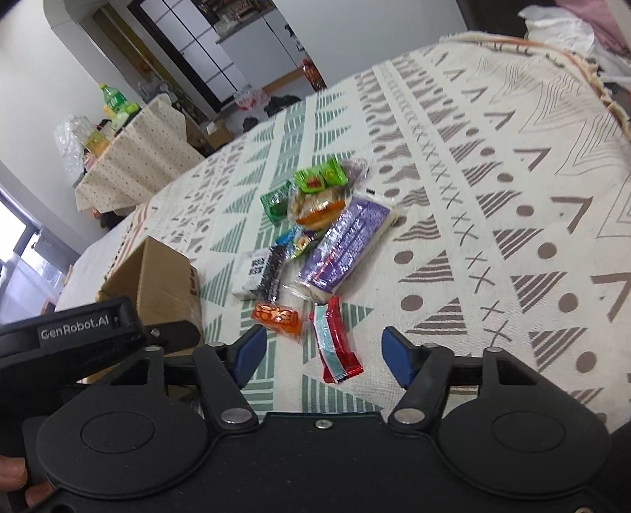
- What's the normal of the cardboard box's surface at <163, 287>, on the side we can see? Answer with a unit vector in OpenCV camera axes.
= x=0.78, y=-0.58, z=-0.23
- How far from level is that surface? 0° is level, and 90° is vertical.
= 87°.
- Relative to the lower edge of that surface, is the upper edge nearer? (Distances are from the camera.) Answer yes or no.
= No.
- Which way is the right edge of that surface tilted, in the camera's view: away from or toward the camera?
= Away.
